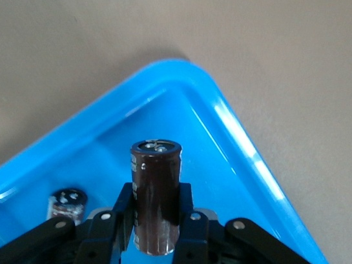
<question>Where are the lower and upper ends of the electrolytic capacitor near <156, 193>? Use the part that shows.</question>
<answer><158, 255> and <154, 139></answer>
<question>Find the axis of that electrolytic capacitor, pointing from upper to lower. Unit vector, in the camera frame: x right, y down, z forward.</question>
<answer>x=0.02, y=0.97, z=0.25</answer>
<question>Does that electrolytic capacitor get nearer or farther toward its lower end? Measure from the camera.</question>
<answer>farther</answer>
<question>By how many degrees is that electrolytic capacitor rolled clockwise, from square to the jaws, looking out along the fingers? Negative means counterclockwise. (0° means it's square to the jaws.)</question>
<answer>0</answer>
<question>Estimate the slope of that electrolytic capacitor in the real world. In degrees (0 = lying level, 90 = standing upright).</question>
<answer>2 degrees</answer>
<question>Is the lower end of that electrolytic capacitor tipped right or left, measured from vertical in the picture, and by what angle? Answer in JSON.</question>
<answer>{"direction": "right", "degrees": 2}</answer>
